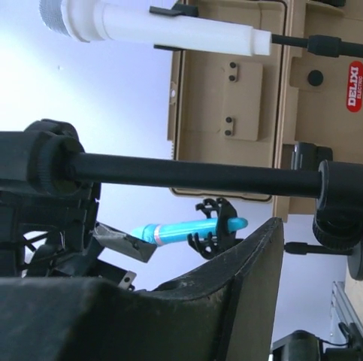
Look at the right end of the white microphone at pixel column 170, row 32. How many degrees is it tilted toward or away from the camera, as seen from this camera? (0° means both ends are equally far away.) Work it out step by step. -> Ends: right column 270, row 41; left column 41, row 20
Axis, left to right (right, down, forward): (0.95, 0.05, -0.31)
Result: 21° toward the camera.
